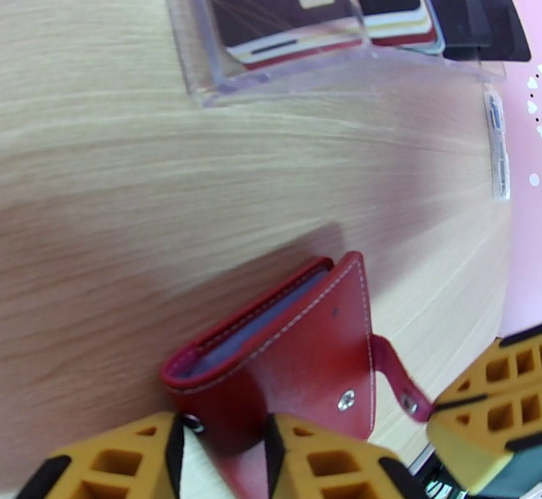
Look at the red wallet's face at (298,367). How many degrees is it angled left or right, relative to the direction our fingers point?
35 degrees right
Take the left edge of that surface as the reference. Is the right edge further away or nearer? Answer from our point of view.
Further away
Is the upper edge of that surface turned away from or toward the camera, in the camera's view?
Toward
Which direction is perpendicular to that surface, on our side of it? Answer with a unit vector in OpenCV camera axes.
(0.67, 0.10, -0.73)
